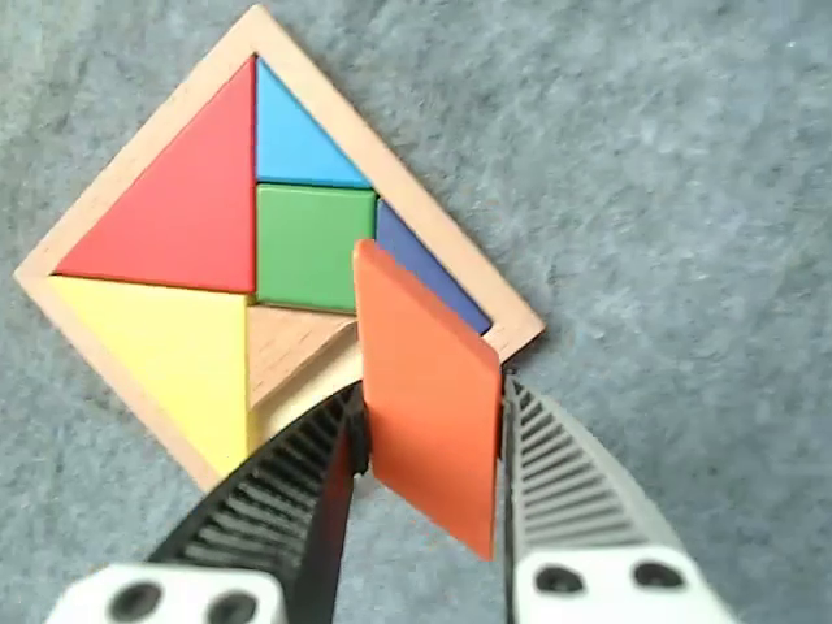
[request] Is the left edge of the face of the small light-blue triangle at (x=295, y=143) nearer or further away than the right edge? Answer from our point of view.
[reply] further away
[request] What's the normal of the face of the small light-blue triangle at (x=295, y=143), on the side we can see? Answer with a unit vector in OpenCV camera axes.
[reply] x=-0.19, y=0.15, z=-0.97
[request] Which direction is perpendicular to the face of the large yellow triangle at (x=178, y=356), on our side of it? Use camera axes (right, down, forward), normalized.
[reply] x=-0.18, y=0.18, z=-0.97
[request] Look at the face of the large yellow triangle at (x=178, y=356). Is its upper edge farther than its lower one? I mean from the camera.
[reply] no
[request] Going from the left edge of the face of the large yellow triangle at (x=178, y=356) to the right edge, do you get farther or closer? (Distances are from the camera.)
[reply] closer
